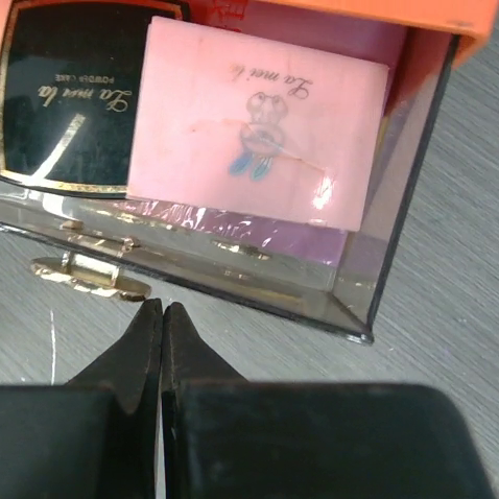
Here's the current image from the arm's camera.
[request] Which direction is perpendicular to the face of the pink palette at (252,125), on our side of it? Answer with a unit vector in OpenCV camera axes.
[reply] (0.18, 0.07, -0.98)
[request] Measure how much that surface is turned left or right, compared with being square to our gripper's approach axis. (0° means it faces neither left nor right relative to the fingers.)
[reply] 1 degree right.
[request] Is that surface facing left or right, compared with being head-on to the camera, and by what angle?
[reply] 11 degrees right.
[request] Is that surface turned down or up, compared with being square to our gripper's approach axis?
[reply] Up.
